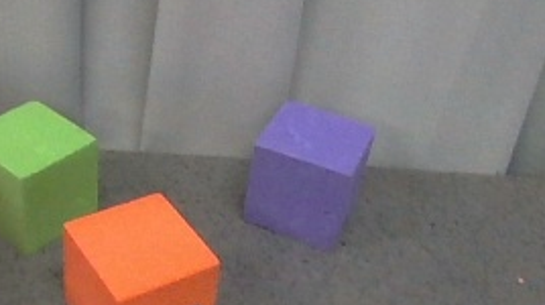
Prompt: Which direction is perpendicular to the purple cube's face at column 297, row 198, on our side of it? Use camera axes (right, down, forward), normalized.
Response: [-0.37, 0.47, -0.80]

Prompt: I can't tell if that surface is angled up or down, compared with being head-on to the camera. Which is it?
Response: Down.

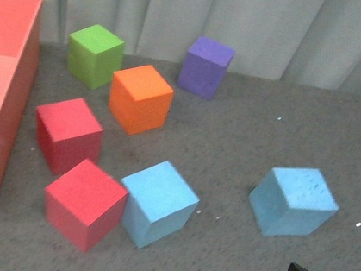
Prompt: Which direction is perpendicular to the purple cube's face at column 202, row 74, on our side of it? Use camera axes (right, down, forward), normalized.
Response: [-0.41, 0.51, -0.76]

